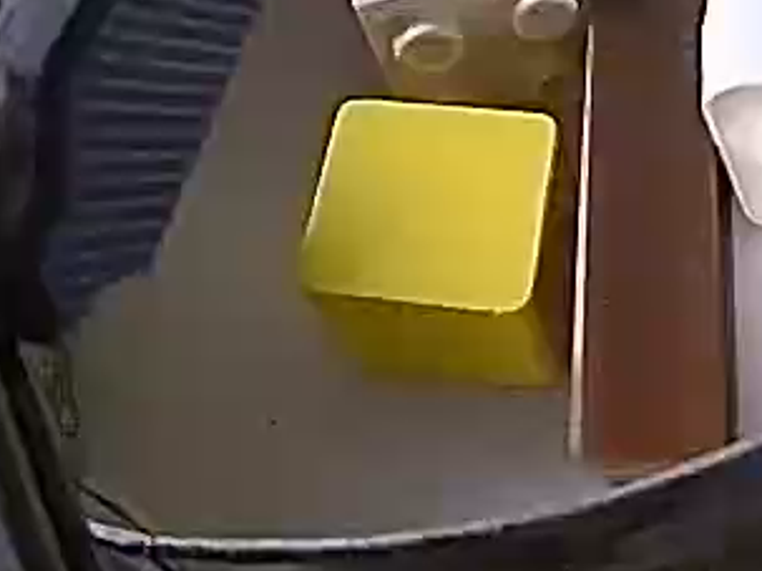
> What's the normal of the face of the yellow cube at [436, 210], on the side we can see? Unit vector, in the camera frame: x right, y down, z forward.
x=-0.23, y=-0.45, z=-0.86
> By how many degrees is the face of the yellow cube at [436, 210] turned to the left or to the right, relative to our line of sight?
Left by 13 deg
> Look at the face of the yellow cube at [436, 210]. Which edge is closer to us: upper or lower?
Lower
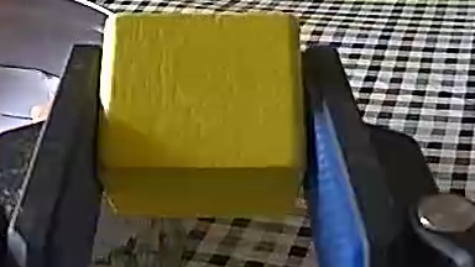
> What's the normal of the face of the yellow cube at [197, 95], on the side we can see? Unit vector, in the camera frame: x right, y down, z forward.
x=0.03, y=-0.33, z=-0.94
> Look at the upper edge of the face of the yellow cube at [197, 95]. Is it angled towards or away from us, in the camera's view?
Away
